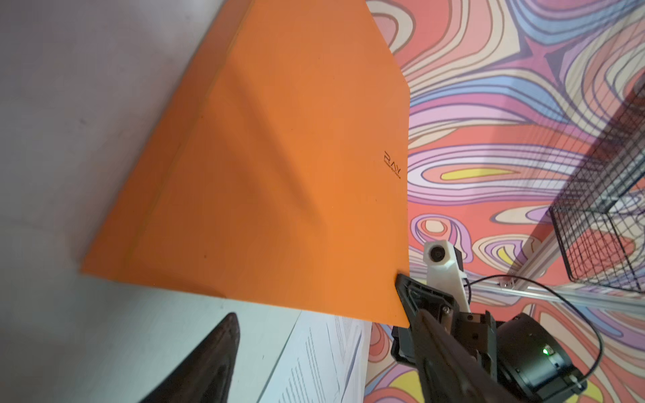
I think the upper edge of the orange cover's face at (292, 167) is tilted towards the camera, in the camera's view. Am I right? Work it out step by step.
Normal (right, down, forward): x=0.74, y=-0.09, z=-0.66
Result: no

